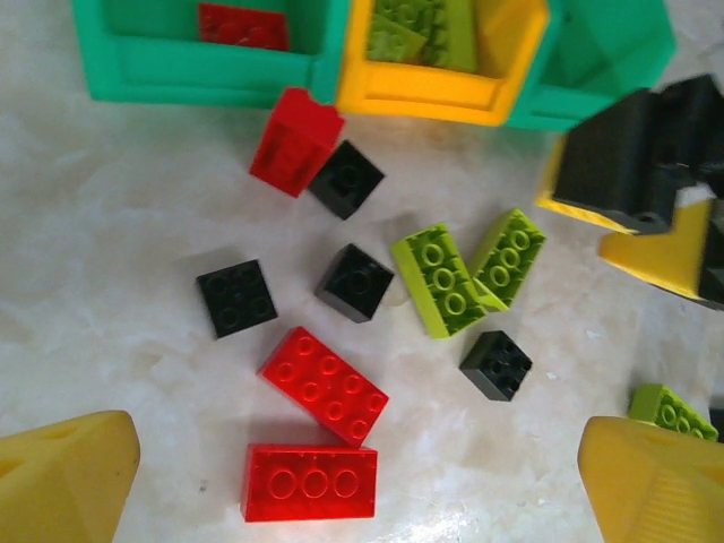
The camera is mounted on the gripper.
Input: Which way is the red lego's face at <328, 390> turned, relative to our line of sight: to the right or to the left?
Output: To the right.
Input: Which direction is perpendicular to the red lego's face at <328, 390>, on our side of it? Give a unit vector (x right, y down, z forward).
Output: [0.37, -0.22, -0.90]
